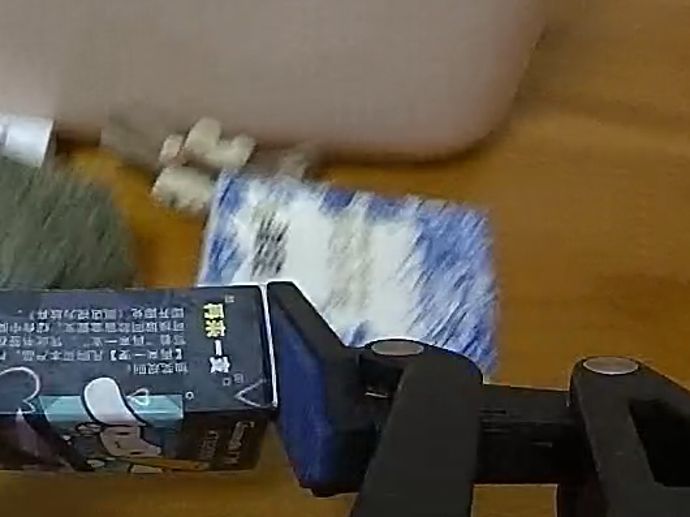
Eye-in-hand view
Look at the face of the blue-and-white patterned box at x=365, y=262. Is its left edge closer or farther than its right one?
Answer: Closer
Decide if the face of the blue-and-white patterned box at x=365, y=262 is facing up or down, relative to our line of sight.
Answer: Up
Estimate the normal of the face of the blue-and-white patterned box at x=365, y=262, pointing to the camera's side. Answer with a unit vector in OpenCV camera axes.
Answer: (0.18, -0.65, -0.73)
